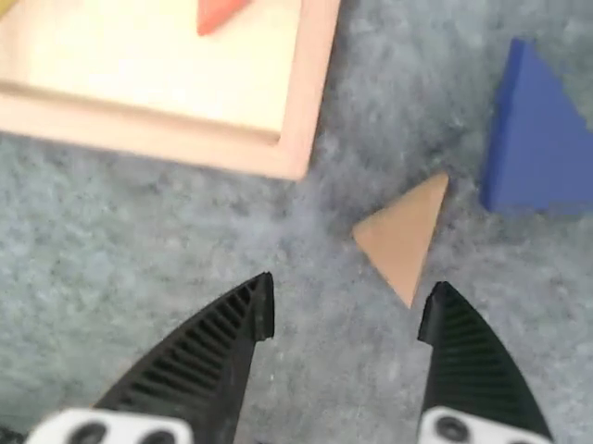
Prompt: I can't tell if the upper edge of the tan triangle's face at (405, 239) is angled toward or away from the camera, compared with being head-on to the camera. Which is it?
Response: Toward

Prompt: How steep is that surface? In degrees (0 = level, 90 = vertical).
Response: 7 degrees

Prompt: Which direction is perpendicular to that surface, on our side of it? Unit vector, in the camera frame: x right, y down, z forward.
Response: x=-0.14, y=0.33, z=-0.93

